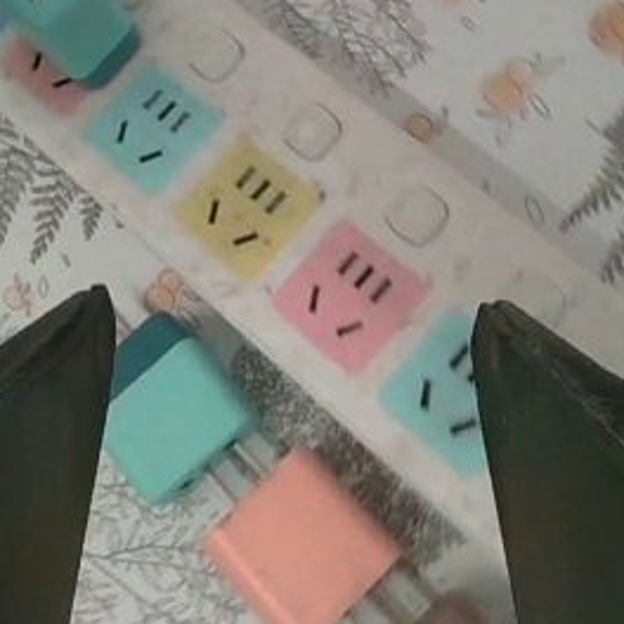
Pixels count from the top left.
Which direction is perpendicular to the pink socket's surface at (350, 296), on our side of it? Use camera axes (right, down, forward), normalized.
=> (-0.17, -0.15, -0.97)
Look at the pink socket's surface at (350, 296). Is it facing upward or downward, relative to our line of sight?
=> up
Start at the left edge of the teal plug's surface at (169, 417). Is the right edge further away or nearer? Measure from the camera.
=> nearer
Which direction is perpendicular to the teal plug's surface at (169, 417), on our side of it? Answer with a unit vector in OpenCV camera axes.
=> (-0.11, -0.11, -0.99)
